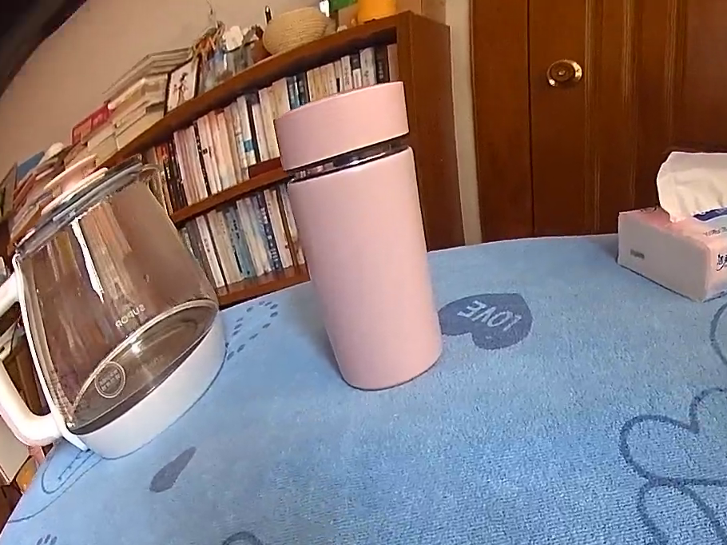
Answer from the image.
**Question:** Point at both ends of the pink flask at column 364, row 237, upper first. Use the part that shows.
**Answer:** column 344, row 92 and column 397, row 384

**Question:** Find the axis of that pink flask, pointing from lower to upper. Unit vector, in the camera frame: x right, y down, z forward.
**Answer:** (-0.24, -0.91, -0.34)

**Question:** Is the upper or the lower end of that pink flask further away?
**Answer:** Lower

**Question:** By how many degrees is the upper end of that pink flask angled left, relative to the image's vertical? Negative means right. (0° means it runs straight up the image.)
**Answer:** 10

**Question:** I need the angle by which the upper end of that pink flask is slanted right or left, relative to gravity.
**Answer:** Right by 1 degree

